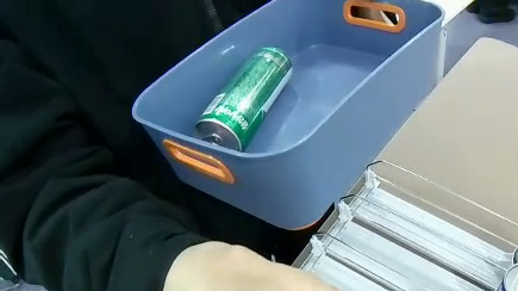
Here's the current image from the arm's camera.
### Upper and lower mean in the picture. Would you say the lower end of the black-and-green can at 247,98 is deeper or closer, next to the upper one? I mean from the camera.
closer

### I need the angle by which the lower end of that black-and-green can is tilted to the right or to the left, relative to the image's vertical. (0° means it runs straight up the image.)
to the left by 36°

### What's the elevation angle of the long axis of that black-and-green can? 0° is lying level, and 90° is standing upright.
3°

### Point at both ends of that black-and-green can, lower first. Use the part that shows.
214,147 and 282,51

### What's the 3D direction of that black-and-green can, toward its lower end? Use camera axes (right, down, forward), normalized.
(-0.41, 0.69, -0.60)

